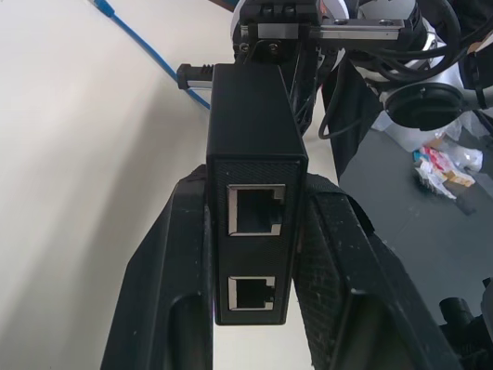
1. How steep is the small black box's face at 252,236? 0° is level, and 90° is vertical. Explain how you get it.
Normal (right, down, forward): x=0.00, y=0.49, z=-0.87
Up: x=0.47, y=-0.62, z=-0.62
Result: 76 deg
